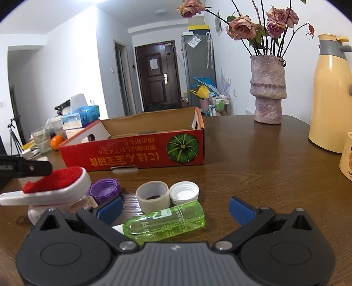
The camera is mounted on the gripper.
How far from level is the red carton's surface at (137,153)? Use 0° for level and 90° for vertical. 87 degrees.
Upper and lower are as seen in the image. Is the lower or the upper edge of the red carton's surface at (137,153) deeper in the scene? Lower.
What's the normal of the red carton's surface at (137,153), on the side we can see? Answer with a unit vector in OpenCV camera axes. (-0.06, 0.42, -0.90)
